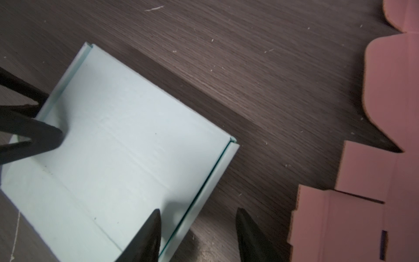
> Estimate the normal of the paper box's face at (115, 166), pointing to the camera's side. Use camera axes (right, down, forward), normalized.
[-0.09, -0.16, -0.98]
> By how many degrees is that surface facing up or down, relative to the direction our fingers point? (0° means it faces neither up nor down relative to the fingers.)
36° up.
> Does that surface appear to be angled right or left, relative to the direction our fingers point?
Left.
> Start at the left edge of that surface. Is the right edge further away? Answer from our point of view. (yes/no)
No.
